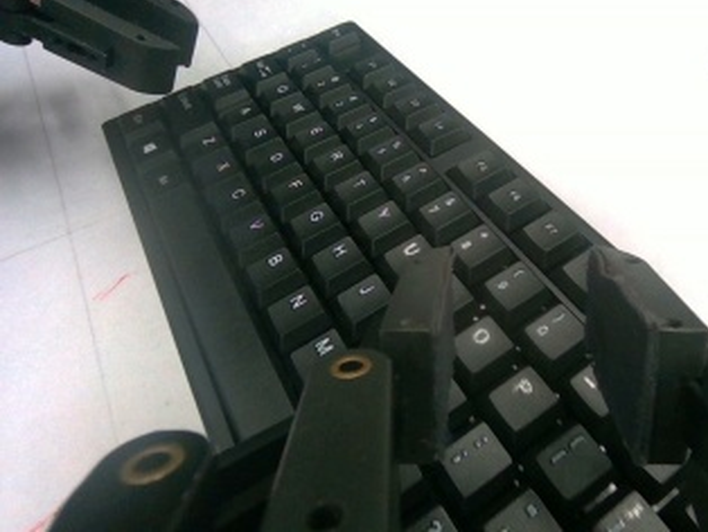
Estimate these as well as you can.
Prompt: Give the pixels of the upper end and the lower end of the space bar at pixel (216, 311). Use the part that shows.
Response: (164, 189) and (267, 427)

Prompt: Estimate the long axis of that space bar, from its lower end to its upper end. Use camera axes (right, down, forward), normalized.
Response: (-0.43, -0.65, 0.63)

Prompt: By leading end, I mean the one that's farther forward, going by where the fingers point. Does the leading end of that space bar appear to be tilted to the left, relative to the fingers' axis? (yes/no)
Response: Yes

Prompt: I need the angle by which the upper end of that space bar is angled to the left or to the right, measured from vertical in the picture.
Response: 24 degrees left

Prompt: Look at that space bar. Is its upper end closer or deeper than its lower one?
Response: Deeper

